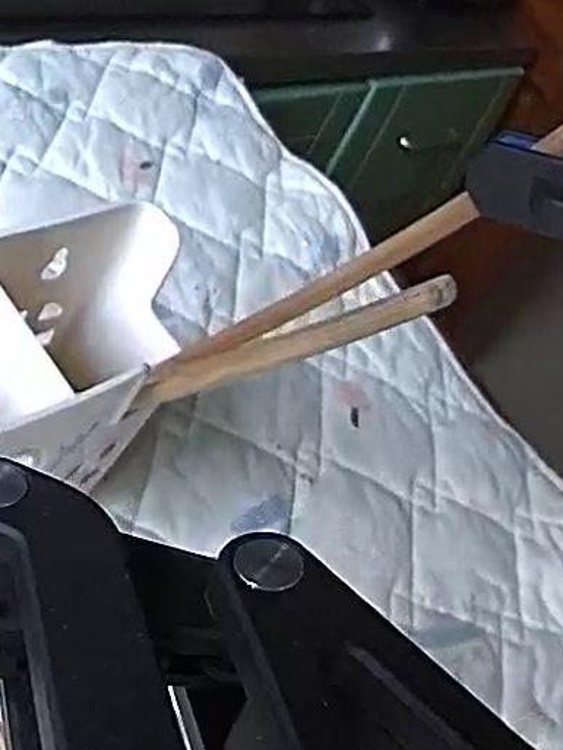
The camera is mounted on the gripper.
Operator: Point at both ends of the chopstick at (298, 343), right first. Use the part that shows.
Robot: (456, 286) and (137, 392)
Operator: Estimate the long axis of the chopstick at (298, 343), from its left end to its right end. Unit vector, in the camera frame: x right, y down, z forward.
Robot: x=0.70, y=-0.17, z=-0.69
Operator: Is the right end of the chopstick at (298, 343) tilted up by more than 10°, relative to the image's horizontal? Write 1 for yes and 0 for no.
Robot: 1
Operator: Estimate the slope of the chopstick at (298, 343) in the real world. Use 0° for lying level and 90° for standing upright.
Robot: 62°
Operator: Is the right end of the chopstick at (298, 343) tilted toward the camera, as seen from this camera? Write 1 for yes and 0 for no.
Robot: 1
